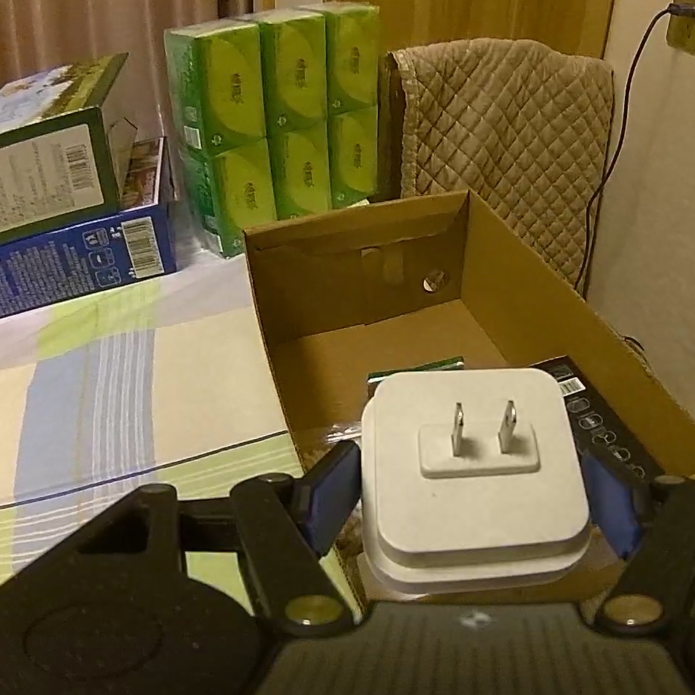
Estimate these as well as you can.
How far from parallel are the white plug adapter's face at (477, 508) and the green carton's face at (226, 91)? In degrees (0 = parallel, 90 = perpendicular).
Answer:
89 deg
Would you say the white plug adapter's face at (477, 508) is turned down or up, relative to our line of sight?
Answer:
Up
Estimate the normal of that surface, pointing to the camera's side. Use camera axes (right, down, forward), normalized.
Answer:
x=-0.13, y=-0.69, z=-0.71
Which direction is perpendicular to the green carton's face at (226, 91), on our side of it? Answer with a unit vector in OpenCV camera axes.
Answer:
x=0.59, y=0.51, z=-0.63
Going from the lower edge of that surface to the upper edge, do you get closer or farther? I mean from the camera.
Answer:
Closer
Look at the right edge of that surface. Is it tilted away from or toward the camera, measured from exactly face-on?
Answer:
Away
